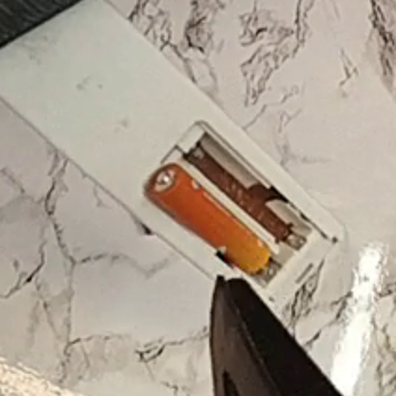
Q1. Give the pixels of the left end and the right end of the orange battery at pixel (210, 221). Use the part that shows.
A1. (155, 172) and (267, 269)

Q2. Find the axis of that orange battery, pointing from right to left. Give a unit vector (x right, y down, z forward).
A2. (-0.65, -0.58, -0.50)

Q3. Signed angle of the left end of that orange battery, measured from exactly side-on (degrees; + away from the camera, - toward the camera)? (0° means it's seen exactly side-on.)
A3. -33

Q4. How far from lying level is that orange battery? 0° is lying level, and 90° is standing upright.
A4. 37 deg

